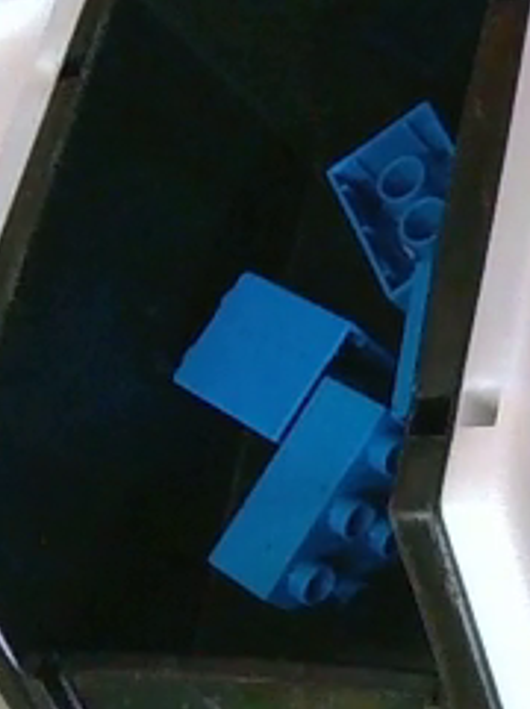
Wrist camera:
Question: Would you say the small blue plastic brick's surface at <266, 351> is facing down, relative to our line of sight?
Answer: No.

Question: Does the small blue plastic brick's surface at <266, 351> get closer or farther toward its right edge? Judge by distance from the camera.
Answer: Closer.

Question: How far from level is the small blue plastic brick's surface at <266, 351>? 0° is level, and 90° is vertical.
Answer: 2 degrees.

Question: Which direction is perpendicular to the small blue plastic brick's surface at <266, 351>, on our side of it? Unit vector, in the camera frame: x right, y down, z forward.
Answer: x=-0.59, y=-0.40, z=-0.70

